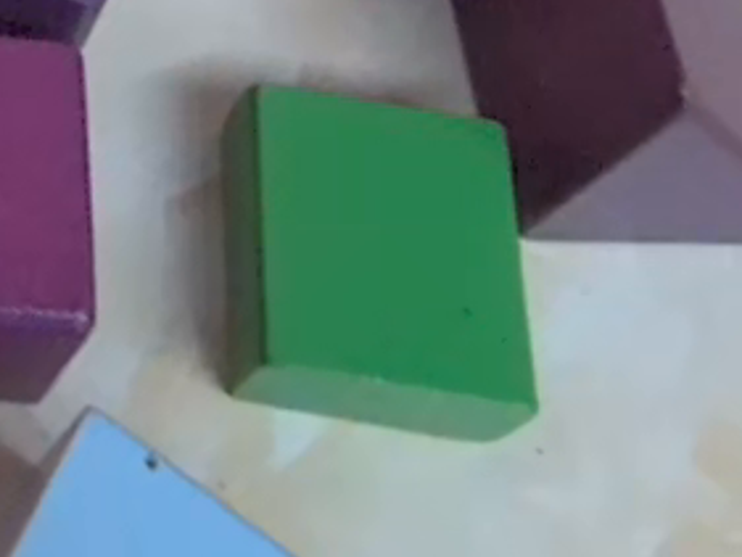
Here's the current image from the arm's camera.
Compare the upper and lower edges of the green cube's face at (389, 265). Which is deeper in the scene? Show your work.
Normal (right, down, forward): (0.31, -0.26, -0.92)
Result: the upper edge
